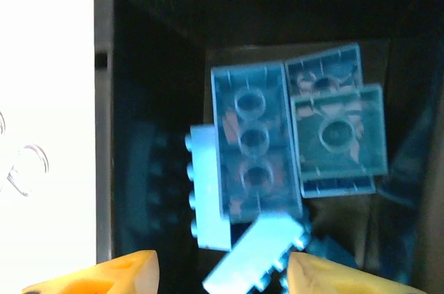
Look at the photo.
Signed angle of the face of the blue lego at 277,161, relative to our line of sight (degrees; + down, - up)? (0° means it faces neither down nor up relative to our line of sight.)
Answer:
0
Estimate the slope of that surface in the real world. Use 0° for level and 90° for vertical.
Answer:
10°
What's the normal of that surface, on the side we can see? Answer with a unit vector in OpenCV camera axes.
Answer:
[-0.25, -0.05, -0.97]
